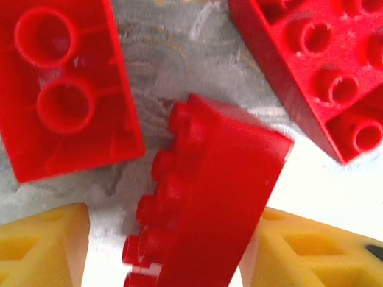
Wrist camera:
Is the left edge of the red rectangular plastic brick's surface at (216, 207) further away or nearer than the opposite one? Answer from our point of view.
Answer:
nearer
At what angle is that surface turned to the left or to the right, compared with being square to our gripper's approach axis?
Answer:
to the right by 3 deg
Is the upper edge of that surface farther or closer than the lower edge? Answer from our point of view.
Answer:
closer
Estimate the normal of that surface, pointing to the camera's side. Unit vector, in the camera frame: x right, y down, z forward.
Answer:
x=0.16, y=0.37, z=-0.91
